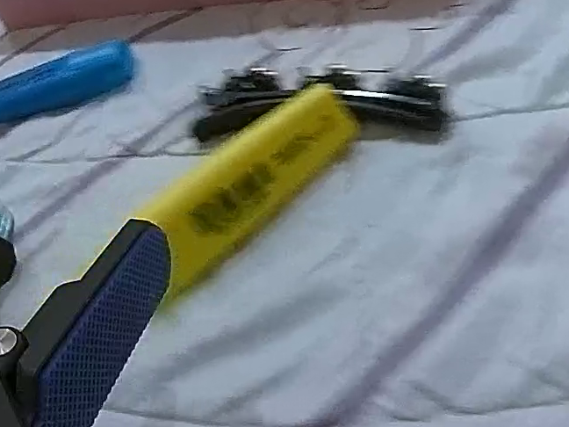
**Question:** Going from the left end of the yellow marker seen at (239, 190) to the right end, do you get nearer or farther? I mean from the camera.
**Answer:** Farther.

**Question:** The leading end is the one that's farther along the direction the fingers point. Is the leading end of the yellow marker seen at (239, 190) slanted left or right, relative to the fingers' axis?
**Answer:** Right.

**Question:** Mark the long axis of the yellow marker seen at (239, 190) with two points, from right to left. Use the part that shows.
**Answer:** (341, 99) and (139, 281)

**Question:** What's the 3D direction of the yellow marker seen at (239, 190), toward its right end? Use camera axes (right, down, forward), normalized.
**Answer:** x=0.71, y=-0.68, z=0.17

